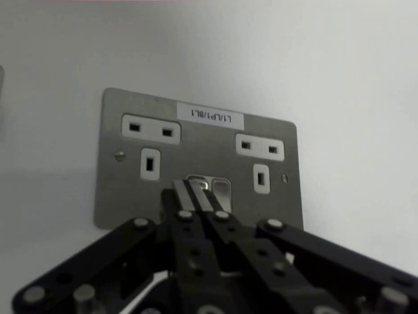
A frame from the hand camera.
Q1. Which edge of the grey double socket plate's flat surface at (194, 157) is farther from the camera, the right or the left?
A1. Right

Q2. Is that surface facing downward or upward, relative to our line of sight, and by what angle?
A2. Up by 15°

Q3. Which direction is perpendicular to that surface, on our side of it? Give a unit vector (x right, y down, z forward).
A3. [0.51, -0.22, -0.83]

